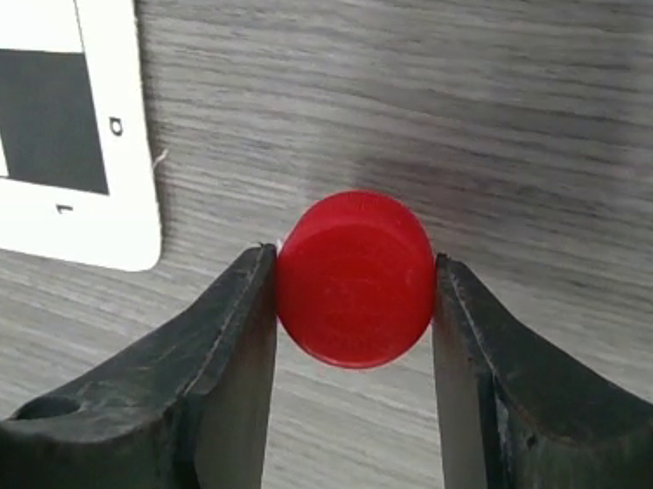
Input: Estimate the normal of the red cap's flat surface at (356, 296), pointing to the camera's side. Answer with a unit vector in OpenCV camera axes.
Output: (-0.10, 0.26, -0.96)
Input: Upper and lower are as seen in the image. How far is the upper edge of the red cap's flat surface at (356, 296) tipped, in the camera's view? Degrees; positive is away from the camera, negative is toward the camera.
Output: -19
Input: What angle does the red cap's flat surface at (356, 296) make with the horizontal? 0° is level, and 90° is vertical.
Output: 25°
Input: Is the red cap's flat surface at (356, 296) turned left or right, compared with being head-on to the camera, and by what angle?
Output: Left by 3°
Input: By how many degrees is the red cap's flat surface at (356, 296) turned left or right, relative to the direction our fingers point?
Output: Left by 3°
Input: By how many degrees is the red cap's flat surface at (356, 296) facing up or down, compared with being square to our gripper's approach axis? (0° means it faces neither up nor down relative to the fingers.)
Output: Up by 40°
